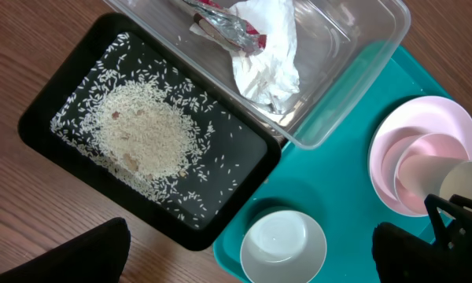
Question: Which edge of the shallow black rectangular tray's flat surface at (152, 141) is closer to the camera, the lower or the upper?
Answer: upper

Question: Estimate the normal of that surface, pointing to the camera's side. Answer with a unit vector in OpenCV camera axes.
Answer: (0.09, 0.14, -0.99)

